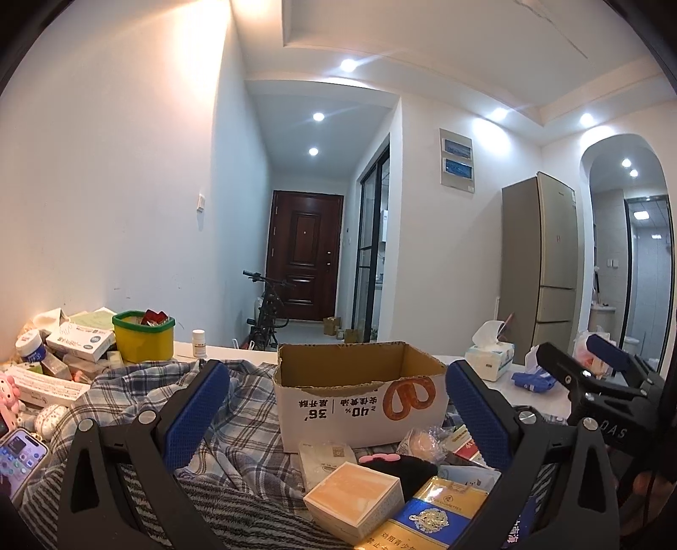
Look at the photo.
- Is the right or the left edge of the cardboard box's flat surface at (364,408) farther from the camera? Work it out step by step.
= Normal (right, down, forward): (0.19, 0.02, -0.98)
Result: The right edge
